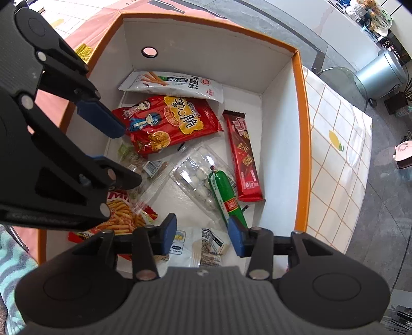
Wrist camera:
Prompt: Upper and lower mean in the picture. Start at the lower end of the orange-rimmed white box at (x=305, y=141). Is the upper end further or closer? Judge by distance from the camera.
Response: further

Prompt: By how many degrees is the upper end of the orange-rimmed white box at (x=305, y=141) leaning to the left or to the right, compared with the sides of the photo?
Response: left by 2 degrees

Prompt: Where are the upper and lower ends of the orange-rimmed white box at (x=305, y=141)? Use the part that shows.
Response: (x=294, y=52) and (x=300, y=232)

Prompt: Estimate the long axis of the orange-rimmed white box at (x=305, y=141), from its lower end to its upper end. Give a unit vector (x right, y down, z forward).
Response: (0.13, -0.97, 0.21)

